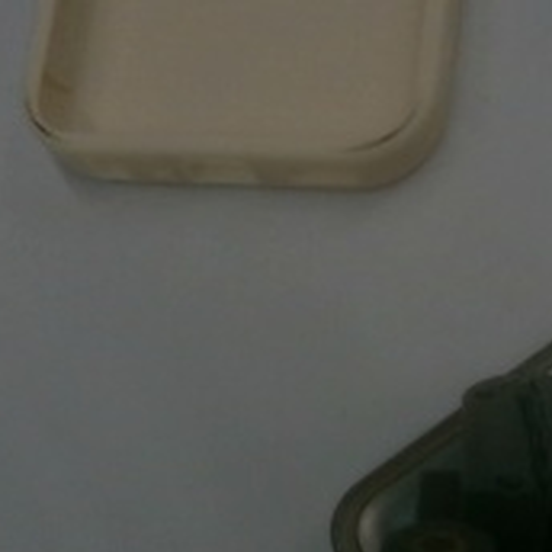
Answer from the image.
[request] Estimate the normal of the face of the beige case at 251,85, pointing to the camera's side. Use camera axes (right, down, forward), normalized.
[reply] (-0.38, -0.30, -0.88)
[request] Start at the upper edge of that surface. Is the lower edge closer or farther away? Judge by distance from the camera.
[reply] closer
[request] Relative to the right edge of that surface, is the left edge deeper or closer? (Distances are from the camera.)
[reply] deeper
